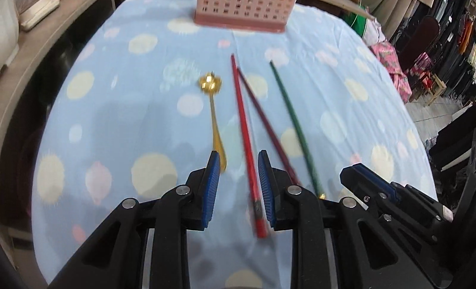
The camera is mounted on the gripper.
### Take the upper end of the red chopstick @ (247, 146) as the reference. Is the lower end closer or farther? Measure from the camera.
Closer

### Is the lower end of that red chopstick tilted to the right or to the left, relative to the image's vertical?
To the right

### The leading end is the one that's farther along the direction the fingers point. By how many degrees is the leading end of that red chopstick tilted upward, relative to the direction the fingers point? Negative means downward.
41

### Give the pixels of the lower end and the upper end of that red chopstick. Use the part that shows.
(262, 238) and (231, 54)

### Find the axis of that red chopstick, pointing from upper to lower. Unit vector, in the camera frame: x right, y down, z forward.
x=0.13, y=0.92, z=-0.37

